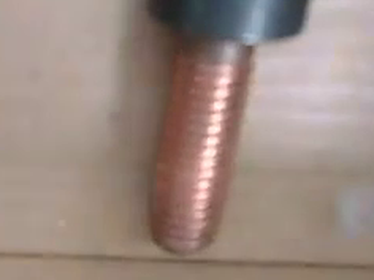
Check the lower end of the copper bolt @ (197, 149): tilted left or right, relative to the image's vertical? Left
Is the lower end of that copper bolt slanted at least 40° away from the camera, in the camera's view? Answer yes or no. No
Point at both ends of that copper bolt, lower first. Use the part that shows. (179, 254) and (216, 39)
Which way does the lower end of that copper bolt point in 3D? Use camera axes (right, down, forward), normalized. (-0.14, 0.91, 0.38)
